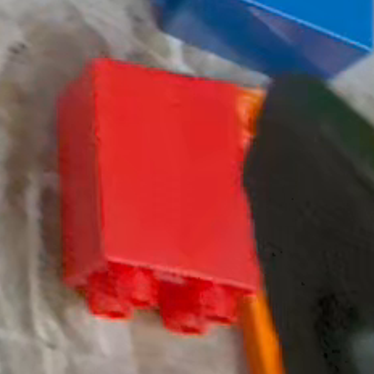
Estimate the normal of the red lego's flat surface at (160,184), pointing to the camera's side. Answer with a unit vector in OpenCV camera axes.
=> x=0.36, y=-0.22, z=-0.91
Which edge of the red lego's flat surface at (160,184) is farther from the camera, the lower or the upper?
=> The upper edge
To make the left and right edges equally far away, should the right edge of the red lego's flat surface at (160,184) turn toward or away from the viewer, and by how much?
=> Turn it 21° toward the viewer
